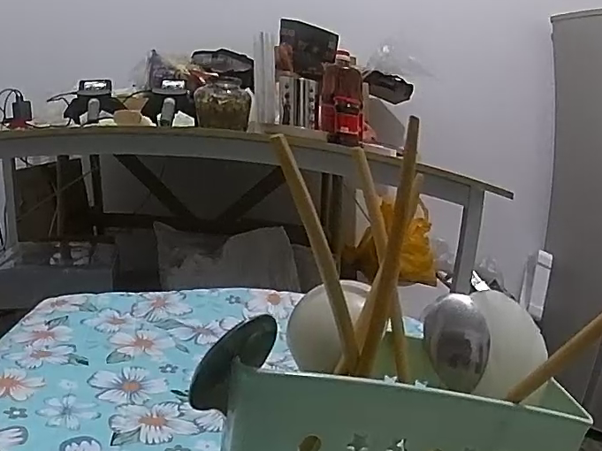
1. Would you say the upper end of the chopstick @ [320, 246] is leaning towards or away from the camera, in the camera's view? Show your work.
Ends: upper [275, 135]; lower [354, 362]
Axis, lower to upper (right, down, forward): x=-0.30, y=-0.90, z=-0.33
Result: towards
